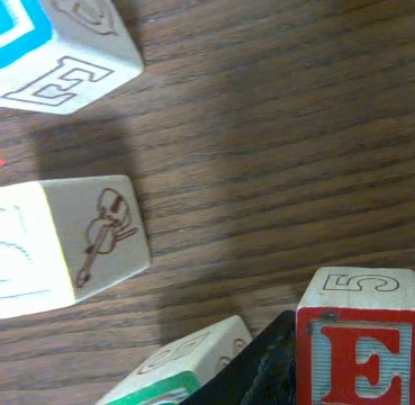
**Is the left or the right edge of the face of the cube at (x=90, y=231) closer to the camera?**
Left.

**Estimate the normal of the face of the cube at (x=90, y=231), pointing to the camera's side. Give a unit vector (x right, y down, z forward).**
(0.89, -0.16, -0.44)

